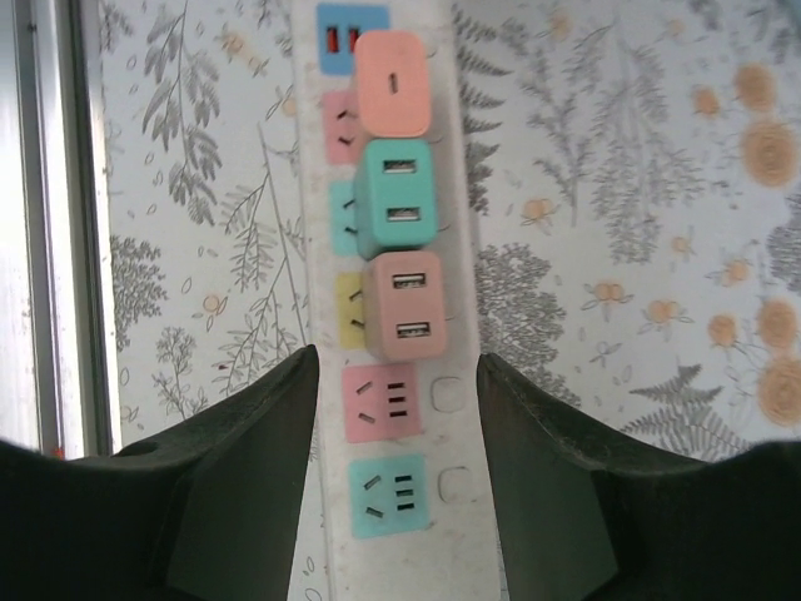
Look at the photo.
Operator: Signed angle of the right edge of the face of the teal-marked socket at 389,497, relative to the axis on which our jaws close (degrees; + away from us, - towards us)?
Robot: 10
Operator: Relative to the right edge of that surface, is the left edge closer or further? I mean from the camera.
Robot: Closer.
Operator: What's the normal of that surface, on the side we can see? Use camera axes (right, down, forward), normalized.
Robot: x=0.17, y=-0.04, z=-0.98
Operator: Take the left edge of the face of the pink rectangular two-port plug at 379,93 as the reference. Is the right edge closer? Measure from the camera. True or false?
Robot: False.
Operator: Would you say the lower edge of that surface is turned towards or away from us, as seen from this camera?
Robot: Towards us.
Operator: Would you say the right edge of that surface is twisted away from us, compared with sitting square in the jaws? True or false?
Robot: True.
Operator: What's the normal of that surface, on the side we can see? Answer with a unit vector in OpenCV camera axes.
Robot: x=0.17, y=-0.07, z=-0.98
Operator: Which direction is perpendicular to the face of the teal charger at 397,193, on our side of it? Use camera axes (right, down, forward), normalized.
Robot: x=0.15, y=-0.06, z=-0.99
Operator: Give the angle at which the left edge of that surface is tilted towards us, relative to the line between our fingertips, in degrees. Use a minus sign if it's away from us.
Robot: 9
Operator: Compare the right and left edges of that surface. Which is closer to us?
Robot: The left edge.
